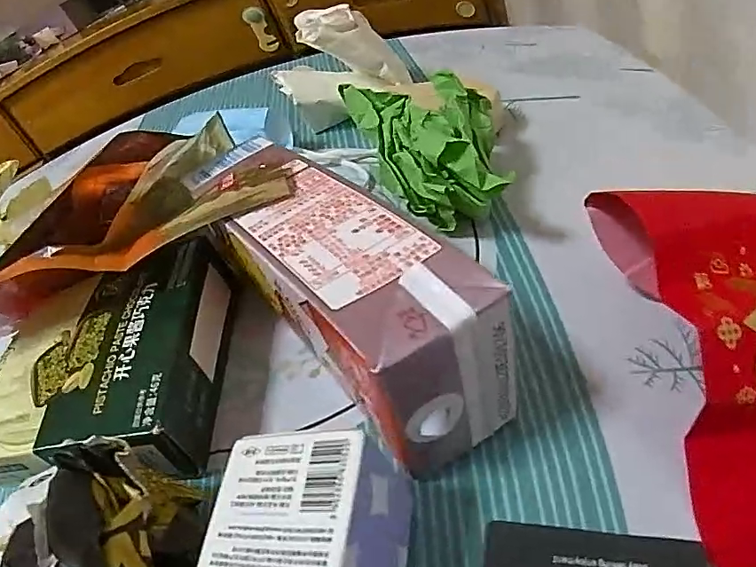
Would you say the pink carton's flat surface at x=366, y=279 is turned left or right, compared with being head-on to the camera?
left

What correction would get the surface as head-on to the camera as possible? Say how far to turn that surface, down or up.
turn it 48° down

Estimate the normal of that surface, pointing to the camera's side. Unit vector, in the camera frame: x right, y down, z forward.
[-0.24, -0.71, -0.66]

